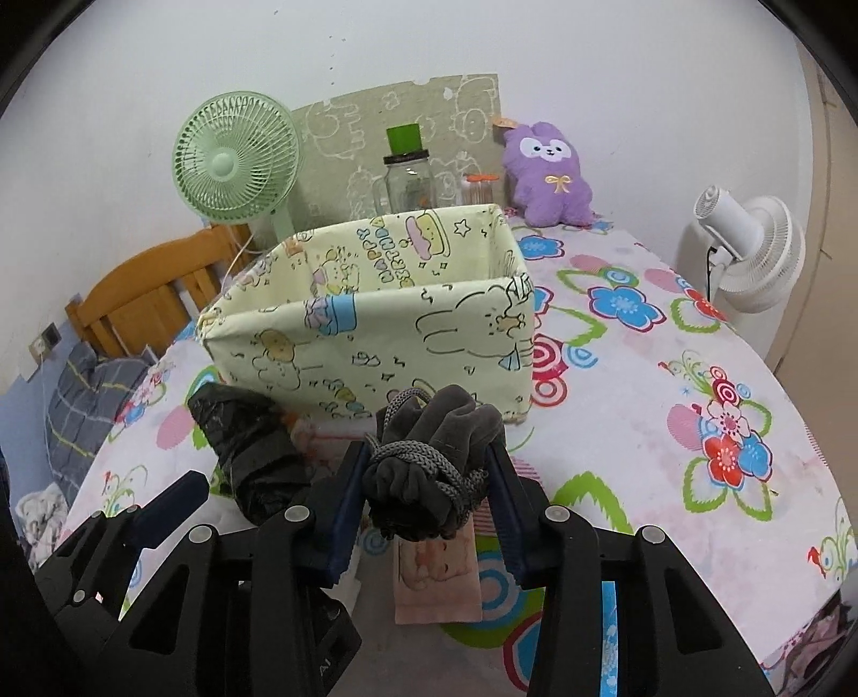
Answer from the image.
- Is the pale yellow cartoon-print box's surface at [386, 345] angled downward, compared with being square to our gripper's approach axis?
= Yes
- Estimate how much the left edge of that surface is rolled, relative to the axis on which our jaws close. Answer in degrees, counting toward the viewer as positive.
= -3
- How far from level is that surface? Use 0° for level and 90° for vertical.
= 89°
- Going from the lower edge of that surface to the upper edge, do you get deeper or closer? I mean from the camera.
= Closer
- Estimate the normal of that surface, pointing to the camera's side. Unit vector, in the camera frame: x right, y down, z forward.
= (-0.05, 0.63, -0.78)
